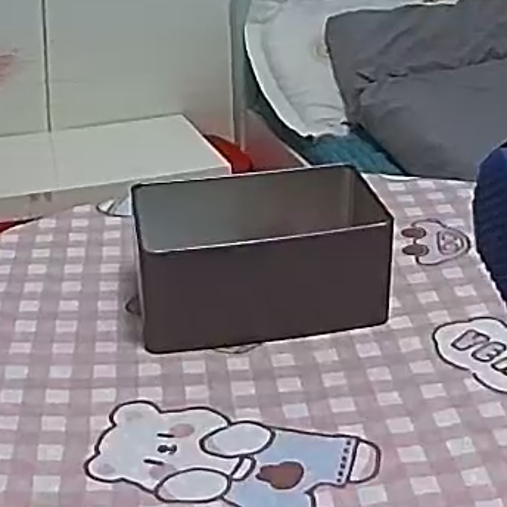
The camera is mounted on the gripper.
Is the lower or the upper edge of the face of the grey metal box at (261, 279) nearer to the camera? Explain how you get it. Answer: Normal (right, down, forward): [0.18, 0.46, -0.87]
Result: The upper edge
